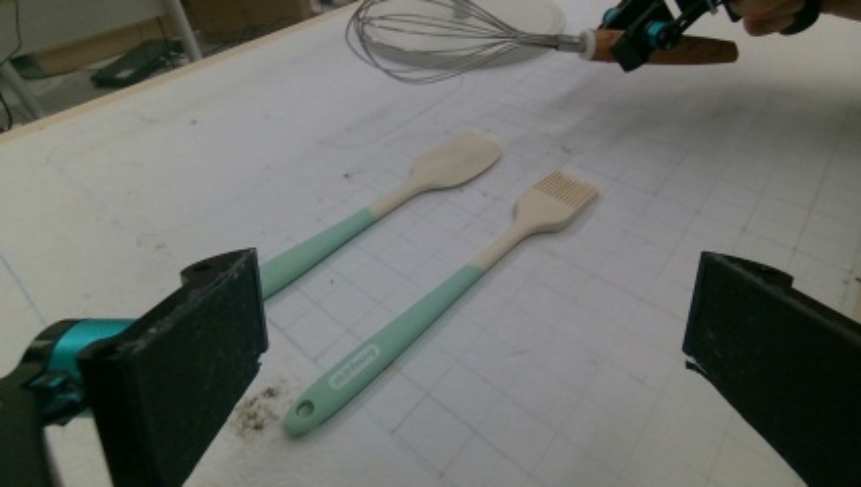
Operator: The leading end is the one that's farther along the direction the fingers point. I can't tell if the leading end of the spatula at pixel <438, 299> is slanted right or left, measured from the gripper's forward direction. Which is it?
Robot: right
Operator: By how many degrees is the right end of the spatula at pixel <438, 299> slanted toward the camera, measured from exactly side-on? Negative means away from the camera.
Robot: -31
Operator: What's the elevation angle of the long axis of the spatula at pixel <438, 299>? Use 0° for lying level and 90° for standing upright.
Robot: 0 degrees
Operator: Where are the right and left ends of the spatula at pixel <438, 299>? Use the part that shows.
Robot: <582, 174> and <287, 431>
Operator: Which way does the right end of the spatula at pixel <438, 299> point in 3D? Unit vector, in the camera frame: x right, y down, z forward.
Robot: (0.69, -0.53, 0.49)
